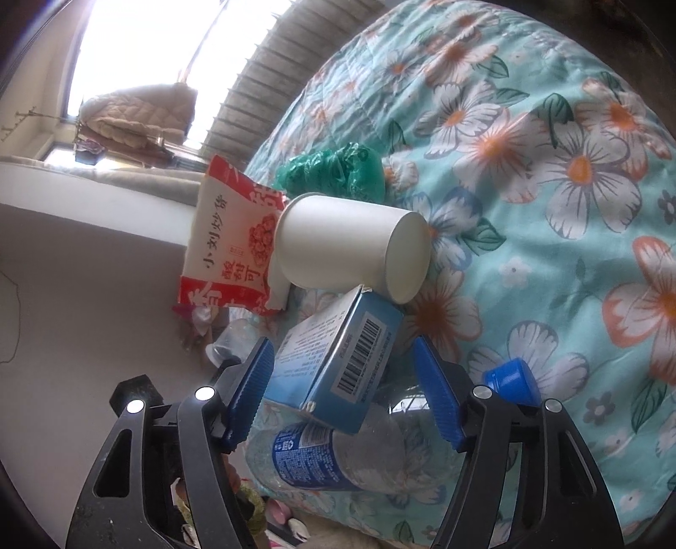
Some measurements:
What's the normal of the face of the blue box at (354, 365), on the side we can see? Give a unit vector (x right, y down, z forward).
[0.48, -0.31, -0.82]
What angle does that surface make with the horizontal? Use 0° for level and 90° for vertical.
78°.
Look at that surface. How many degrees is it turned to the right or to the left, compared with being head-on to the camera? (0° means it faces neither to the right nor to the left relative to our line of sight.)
33° right.
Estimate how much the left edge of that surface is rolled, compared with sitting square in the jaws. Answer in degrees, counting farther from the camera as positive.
-30
